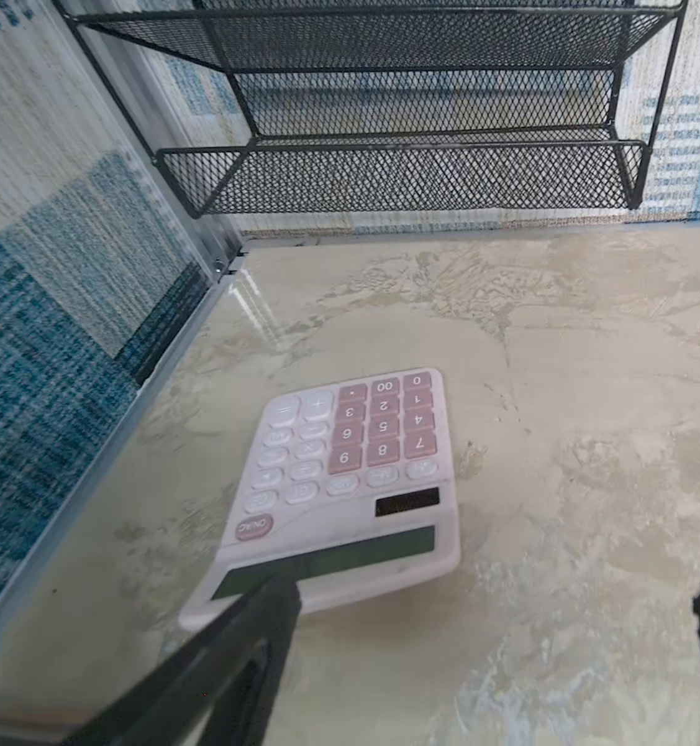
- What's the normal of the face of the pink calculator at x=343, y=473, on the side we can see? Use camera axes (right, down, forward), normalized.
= x=-0.26, y=-0.75, z=-0.61
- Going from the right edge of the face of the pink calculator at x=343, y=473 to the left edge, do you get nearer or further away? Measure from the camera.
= further away
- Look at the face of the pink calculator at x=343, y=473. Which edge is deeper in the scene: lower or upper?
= the upper edge
